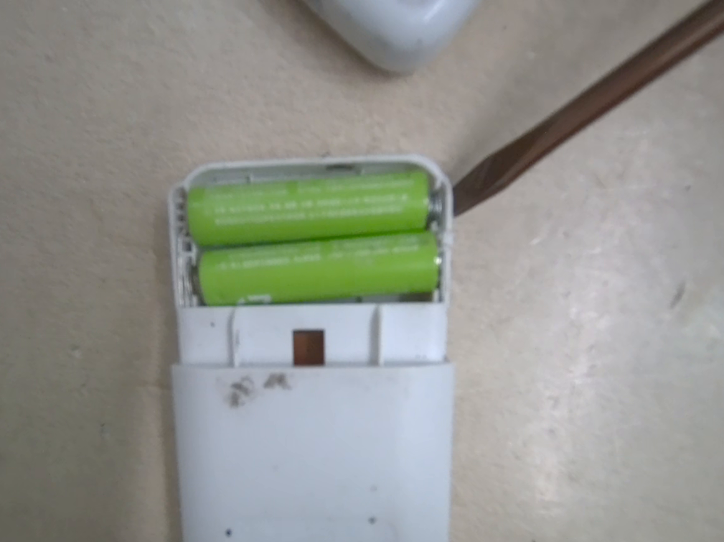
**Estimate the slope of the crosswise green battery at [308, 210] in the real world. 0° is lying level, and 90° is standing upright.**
1°

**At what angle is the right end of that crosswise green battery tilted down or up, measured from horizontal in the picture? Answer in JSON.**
{"direction": "up", "degrees": 5}

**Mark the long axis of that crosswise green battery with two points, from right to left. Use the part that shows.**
[431, 198] and [187, 221]

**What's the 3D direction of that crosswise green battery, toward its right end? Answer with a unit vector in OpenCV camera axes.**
[1.00, -0.07, 0.04]

